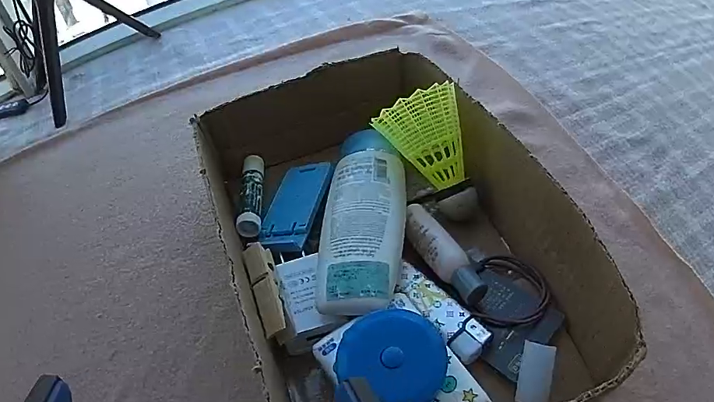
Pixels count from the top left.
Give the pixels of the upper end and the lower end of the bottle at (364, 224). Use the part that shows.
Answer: (378, 130) and (346, 318)
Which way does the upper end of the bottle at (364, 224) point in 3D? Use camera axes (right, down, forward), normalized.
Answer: x=0.13, y=-0.68, z=0.72
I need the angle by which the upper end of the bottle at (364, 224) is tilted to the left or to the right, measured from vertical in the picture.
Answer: right by 10 degrees
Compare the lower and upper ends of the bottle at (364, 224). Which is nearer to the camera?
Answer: lower
